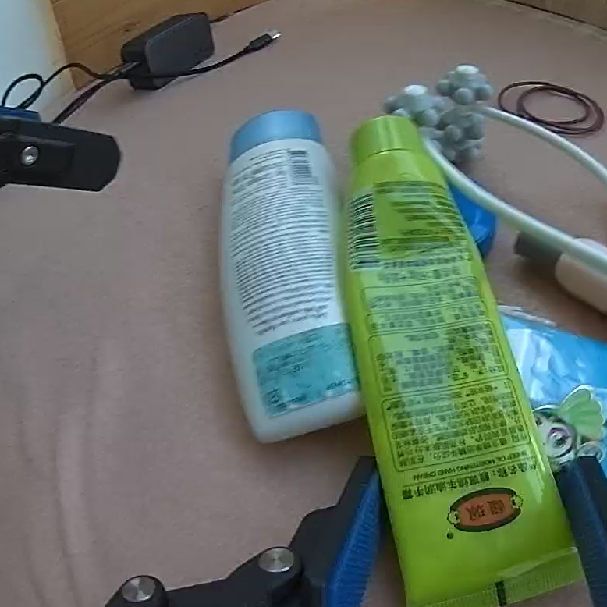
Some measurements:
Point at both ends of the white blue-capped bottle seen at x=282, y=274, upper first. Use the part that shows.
x=277, y=110 and x=302, y=437
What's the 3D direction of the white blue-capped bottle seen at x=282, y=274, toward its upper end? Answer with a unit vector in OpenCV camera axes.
x=-0.11, y=-0.81, z=0.57
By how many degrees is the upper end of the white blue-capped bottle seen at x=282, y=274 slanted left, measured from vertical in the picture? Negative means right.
4
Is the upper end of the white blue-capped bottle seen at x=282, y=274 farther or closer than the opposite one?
Farther.
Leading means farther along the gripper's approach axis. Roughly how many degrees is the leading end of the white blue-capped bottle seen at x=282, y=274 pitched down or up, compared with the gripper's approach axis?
49 degrees up.
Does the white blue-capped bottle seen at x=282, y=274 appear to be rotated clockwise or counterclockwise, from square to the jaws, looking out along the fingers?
Counterclockwise.
